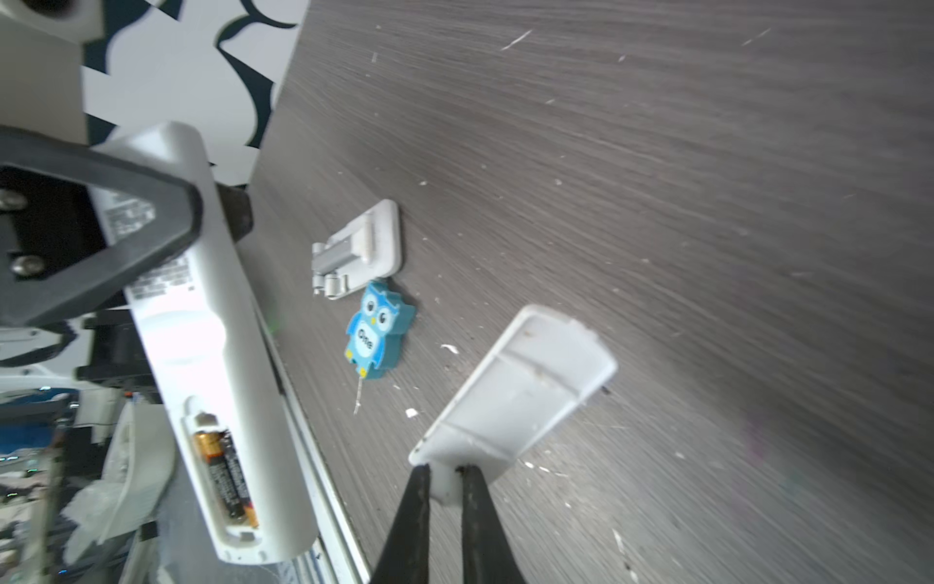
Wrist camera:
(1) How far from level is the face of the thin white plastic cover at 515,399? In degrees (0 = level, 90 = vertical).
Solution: 43°.
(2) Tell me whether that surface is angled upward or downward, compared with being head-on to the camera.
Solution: Down.
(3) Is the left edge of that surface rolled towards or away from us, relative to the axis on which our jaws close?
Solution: Away.
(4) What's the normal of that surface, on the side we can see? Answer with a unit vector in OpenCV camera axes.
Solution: (-0.10, 0.41, -0.91)
